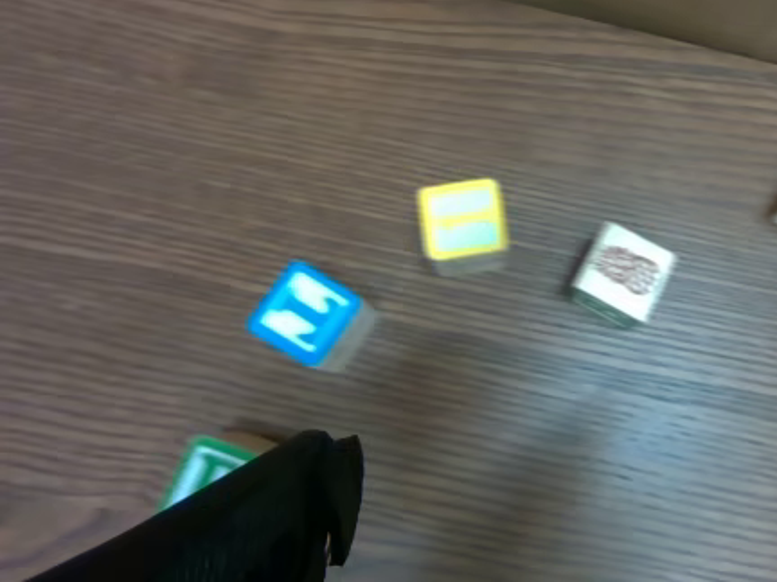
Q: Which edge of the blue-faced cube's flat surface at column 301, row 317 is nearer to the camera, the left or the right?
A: right
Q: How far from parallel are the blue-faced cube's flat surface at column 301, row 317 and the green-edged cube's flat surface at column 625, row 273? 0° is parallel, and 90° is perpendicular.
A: 1°
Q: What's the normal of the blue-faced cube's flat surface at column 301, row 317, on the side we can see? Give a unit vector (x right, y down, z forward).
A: [-0.19, -0.19, -0.96]
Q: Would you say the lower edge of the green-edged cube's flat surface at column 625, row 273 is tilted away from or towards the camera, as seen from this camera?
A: towards
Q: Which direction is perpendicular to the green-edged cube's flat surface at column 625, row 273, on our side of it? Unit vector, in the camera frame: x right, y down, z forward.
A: [-0.21, -0.18, -0.96]
